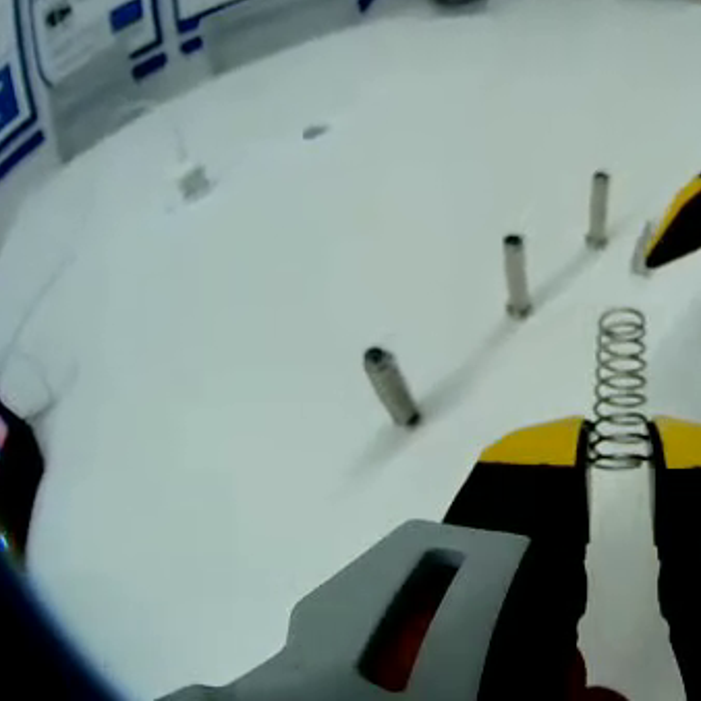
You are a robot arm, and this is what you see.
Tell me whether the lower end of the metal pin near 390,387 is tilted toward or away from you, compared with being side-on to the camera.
Away.

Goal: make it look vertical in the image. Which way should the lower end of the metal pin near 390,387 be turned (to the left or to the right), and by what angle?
Turn it left by 28 degrees.

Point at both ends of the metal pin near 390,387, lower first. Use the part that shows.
411,426 and 370,348

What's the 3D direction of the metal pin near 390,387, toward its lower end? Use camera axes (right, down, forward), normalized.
[0.32, 0.62, 0.72]

